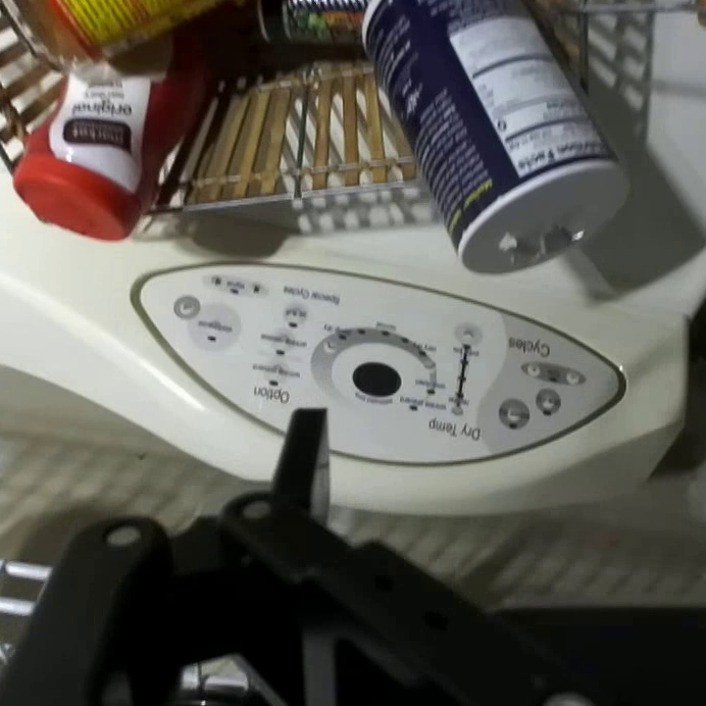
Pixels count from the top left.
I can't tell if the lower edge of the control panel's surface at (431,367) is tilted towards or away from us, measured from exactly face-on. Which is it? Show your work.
Normal (right, down, forward): (0.04, -0.33, -0.94)
Result: towards us
